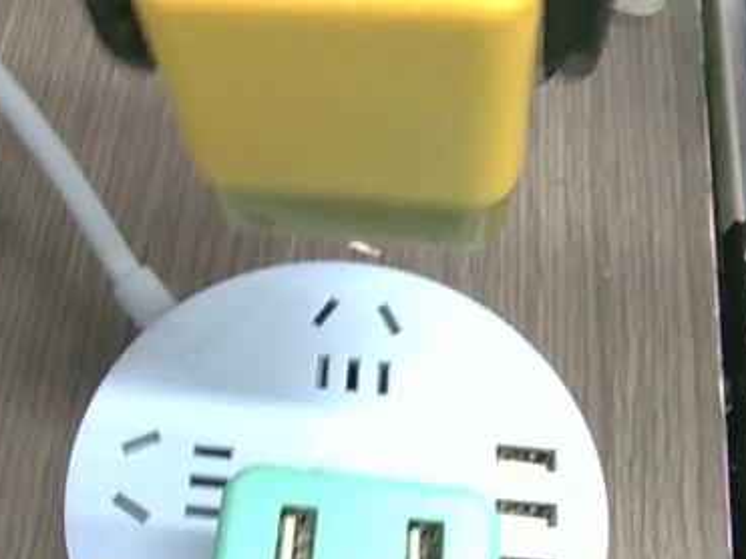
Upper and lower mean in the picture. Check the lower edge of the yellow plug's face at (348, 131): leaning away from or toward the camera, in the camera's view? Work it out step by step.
Normal (right, down, forward): (-0.14, 0.77, -0.62)
Result: Away from the camera
